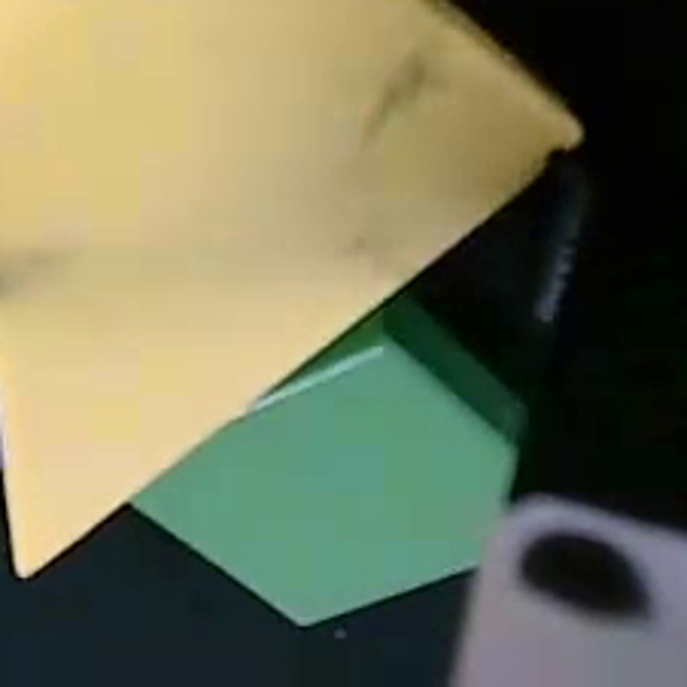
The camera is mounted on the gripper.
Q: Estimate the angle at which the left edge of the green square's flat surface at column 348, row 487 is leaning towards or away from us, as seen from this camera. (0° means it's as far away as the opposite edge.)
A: 0 degrees.
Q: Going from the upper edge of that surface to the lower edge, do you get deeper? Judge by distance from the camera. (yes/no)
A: Yes.
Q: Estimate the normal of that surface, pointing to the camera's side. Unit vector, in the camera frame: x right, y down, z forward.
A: [0.01, 0.80, -0.60]
